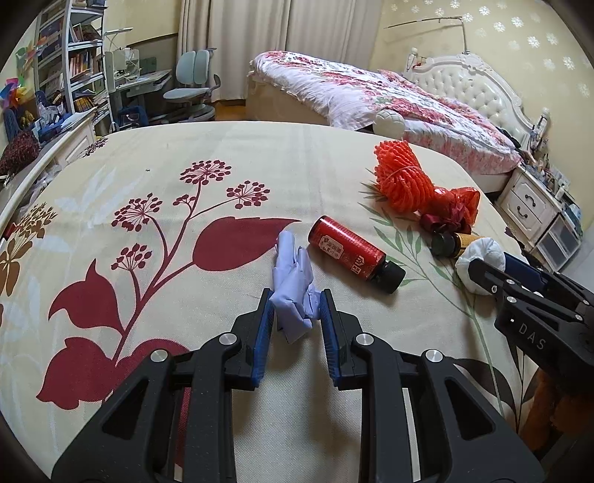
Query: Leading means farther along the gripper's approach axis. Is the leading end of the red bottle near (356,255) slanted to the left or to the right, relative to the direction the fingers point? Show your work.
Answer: Ends: left (313,225); right (399,285)
Axis, right to left (right, down, forward): (-0.77, -0.56, 0.29)
Fingers: (-0.01, -0.27, 0.96)
Result: Left
